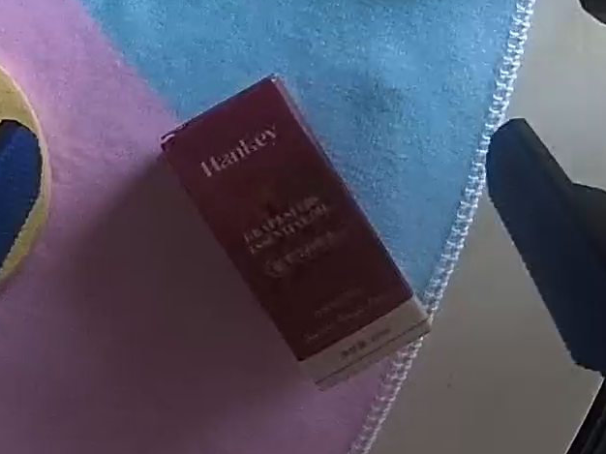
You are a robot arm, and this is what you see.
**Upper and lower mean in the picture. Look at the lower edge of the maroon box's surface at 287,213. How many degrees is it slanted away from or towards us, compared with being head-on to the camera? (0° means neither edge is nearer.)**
7° away

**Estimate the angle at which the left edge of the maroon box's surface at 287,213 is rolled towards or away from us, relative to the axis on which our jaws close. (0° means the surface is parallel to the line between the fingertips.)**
5° away

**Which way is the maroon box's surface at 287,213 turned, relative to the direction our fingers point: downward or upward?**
up

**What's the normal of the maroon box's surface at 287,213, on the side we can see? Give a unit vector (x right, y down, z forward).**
[0.00, 0.15, -0.99]

